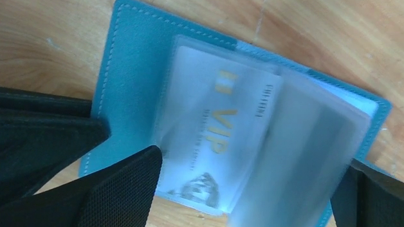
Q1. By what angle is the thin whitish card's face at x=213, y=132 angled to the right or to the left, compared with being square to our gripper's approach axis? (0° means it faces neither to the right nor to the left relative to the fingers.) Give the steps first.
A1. Normal (right, down, forward): [-0.14, 0.28, -0.95]
Fingers: [0.12, -0.75, 0.65]
Result: 3 deg to the right

